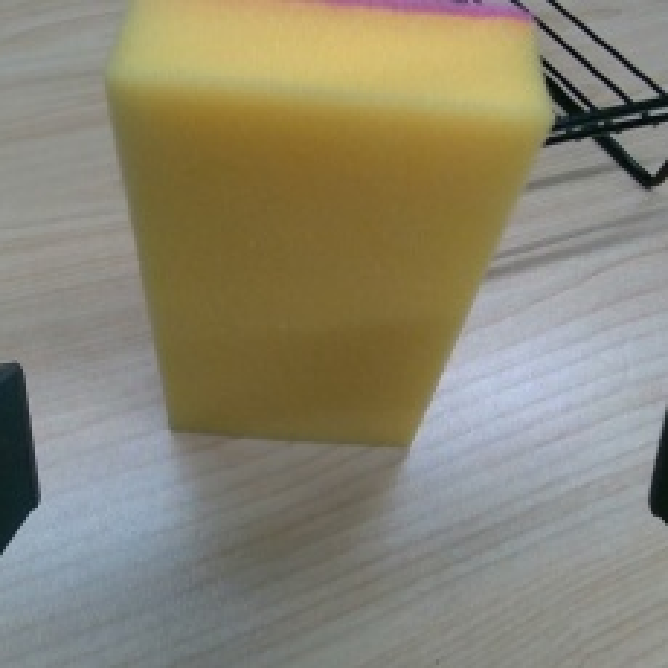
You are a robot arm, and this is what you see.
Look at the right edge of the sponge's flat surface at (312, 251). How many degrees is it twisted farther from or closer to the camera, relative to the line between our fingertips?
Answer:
Closer to the camera by 3°
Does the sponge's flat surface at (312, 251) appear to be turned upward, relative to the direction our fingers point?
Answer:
Nope
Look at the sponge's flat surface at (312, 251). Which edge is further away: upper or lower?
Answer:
The lower edge
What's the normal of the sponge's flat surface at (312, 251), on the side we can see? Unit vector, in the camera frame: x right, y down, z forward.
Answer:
(0.00, 0.79, -0.61)
